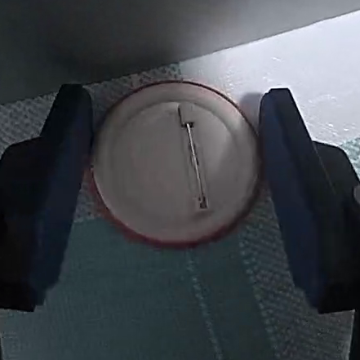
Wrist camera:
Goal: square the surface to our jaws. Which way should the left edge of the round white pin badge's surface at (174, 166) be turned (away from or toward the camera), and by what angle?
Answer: turn it away from the camera by 1 deg
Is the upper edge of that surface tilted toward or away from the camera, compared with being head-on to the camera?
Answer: away
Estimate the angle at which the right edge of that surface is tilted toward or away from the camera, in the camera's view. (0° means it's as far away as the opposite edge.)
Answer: away by 2 deg
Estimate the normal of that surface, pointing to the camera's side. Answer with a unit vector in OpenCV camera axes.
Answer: x=0.05, y=-0.16, z=-0.99
